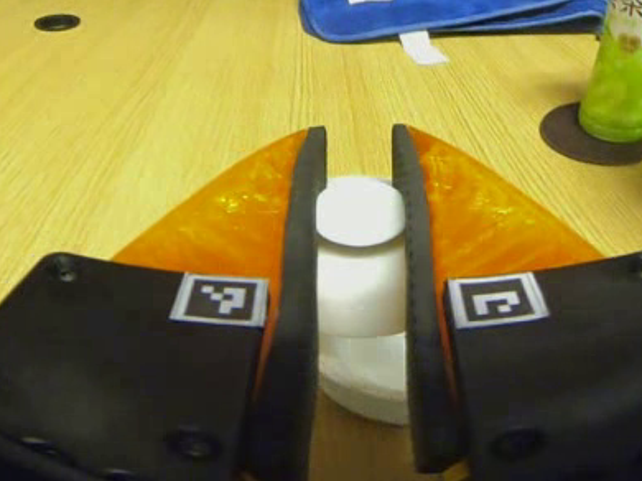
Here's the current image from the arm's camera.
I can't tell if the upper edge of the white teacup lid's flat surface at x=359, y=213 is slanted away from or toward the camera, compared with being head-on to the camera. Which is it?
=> away from the camera
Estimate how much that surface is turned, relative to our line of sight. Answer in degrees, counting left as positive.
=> -2
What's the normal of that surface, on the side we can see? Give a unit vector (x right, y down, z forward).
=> x=-0.01, y=-0.59, z=-0.80
